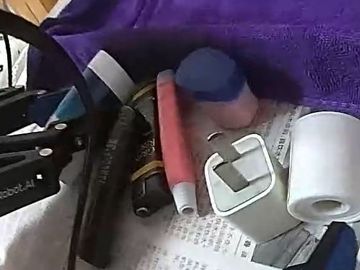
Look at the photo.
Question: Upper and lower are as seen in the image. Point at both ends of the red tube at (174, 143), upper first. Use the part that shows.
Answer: (163, 72) and (190, 213)

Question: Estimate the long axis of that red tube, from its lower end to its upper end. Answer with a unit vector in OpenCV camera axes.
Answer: (-0.15, -0.72, 0.67)

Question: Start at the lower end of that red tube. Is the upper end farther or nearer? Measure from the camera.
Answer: farther

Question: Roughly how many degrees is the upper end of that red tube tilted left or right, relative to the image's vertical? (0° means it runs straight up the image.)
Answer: left by 11 degrees

